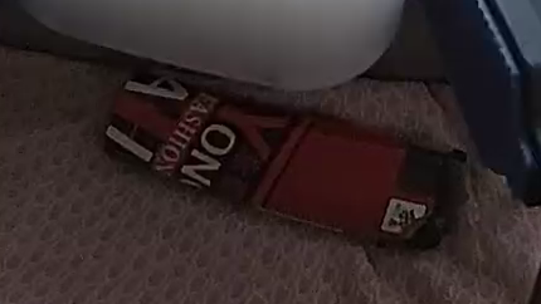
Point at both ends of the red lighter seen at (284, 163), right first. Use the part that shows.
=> (461, 208) and (111, 102)
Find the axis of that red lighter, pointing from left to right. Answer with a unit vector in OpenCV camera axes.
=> (0.91, 0.31, -0.26)
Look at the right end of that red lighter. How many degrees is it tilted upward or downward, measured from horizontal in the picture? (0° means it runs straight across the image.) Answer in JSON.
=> {"direction": "down", "degrees": 17}
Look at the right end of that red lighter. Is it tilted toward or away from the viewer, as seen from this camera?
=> Toward
